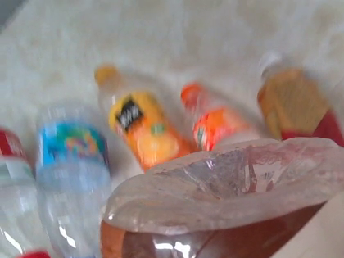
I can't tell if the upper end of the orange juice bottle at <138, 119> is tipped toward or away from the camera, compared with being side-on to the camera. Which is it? Away.
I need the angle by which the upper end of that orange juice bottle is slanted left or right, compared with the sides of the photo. 37° left.
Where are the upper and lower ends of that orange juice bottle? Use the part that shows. <99, 66> and <173, 166>
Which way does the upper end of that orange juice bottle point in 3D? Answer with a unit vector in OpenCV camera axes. x=-0.47, y=-0.61, z=0.64
